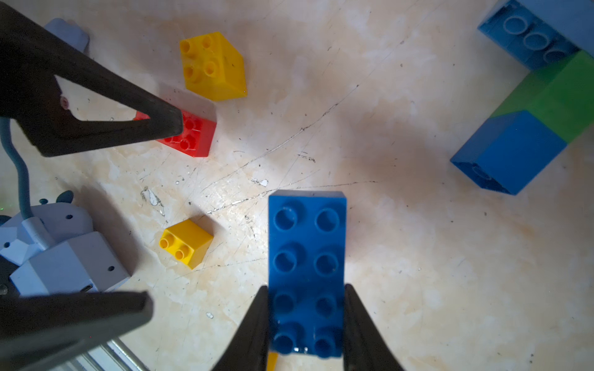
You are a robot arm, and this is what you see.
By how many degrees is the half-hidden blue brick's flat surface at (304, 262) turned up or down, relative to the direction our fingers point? Up by 25 degrees
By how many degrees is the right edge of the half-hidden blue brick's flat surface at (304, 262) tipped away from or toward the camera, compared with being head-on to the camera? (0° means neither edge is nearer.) Toward the camera by 4 degrees
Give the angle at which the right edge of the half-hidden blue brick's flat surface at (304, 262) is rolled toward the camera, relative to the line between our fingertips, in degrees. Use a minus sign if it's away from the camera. 5
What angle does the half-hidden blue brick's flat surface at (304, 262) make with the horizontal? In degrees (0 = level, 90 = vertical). 6 degrees
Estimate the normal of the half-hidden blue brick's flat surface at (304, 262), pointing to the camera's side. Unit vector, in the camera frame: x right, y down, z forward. x=-0.10, y=0.05, z=-0.99
